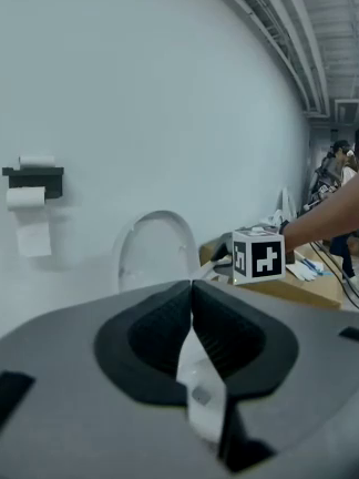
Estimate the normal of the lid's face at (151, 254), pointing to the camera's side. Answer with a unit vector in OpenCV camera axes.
(0.71, 0.16, -0.69)
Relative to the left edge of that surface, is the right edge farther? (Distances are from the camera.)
yes
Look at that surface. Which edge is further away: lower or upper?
the lower edge
